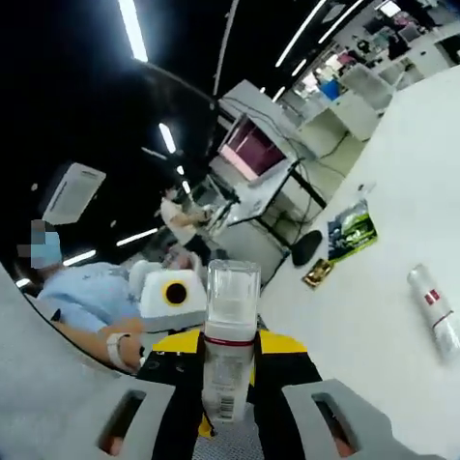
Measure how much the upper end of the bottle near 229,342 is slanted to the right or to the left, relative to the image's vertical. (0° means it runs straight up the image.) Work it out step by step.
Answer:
Ends: upper 236,260; lower 222,422
Result: 5 degrees to the right
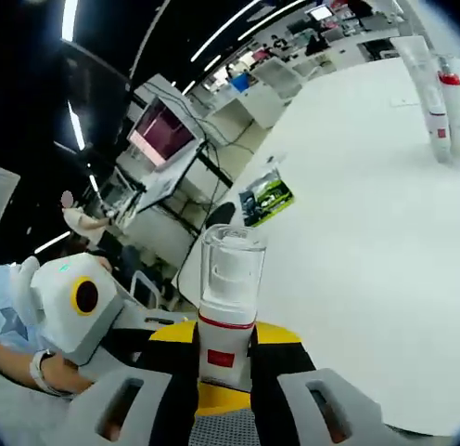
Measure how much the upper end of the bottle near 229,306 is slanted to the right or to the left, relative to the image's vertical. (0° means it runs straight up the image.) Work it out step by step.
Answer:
Ends: upper 236,225; lower 220,386
Result: 6 degrees to the right
